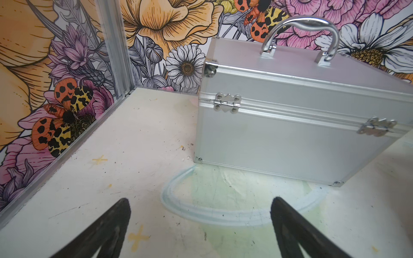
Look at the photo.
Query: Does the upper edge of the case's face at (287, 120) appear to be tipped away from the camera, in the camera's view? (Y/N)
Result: N
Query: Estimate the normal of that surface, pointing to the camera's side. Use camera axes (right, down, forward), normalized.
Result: x=-0.09, y=0.63, z=-0.77
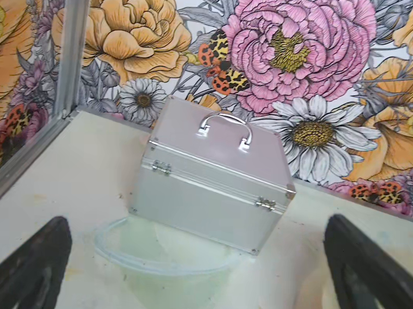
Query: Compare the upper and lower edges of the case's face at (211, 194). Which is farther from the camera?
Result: Lower
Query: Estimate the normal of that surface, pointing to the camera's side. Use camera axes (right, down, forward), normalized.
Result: x=-0.08, y=0.61, z=-0.78
